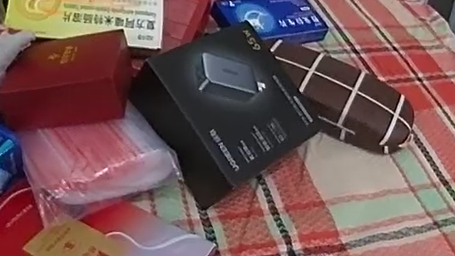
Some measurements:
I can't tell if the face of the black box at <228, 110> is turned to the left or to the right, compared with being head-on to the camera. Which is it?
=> right
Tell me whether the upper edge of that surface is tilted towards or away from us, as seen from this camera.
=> away
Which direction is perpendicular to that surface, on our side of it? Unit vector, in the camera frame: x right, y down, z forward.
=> (0.45, -0.44, -0.78)
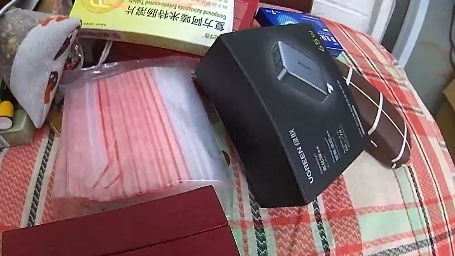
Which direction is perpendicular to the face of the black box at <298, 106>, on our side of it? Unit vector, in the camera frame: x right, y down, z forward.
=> (0.46, -0.30, -0.84)
